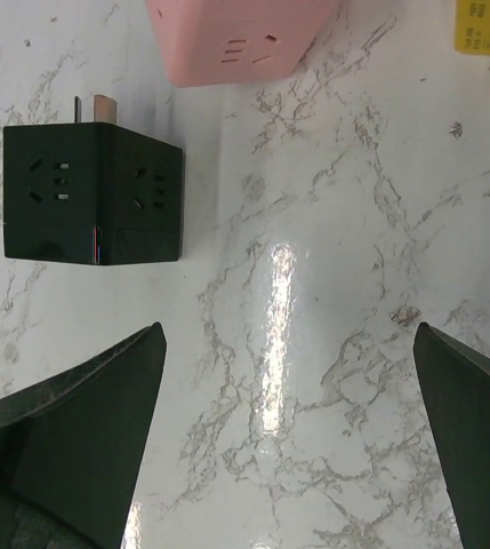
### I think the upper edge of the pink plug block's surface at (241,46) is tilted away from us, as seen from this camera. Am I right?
no

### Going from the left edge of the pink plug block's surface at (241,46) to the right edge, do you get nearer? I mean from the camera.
no

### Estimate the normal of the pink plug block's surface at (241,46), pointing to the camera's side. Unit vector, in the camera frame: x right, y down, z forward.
[0.27, 0.96, -0.06]

